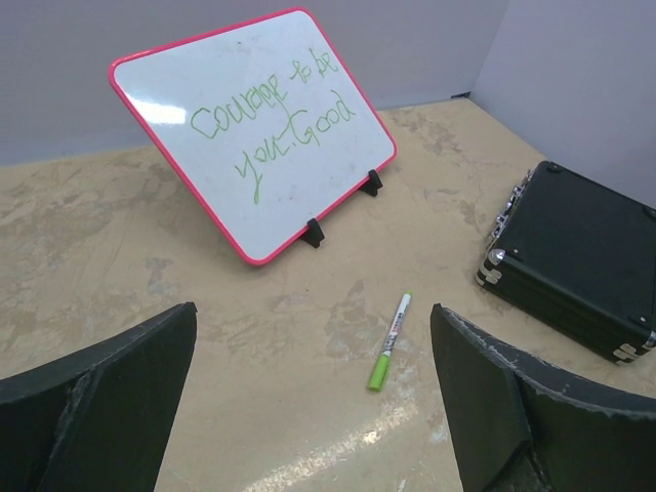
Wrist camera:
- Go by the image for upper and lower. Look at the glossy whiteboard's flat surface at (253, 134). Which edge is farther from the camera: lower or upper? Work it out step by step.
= Normal (right, down, forward): (0.56, -0.24, -0.79)
Result: Upper.
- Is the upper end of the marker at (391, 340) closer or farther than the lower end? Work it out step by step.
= Ends: upper (408, 292); lower (373, 391)
Axis, lower to upper (right, down, forward): (0.38, -0.61, 0.69)
Result: Farther.
